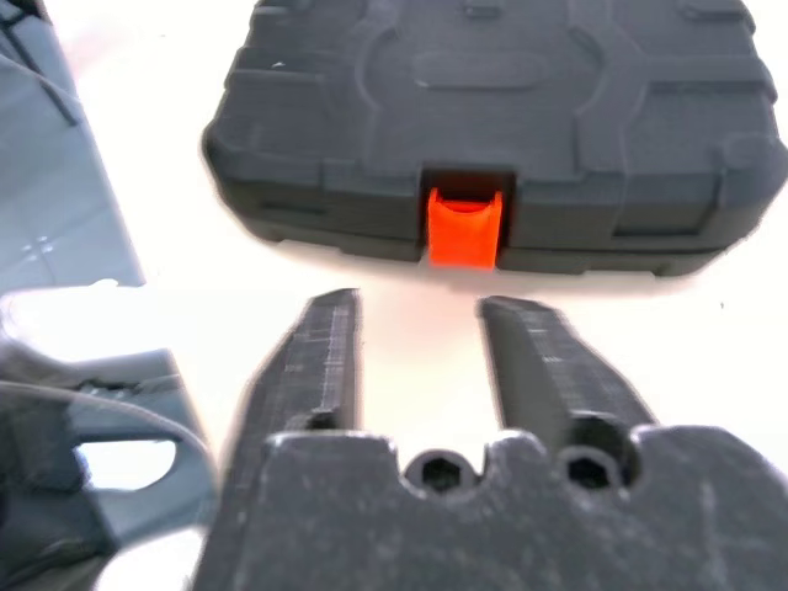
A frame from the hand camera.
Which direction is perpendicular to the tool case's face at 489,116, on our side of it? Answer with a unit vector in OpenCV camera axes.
(-0.09, -0.43, -0.90)
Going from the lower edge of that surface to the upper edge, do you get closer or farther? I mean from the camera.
farther
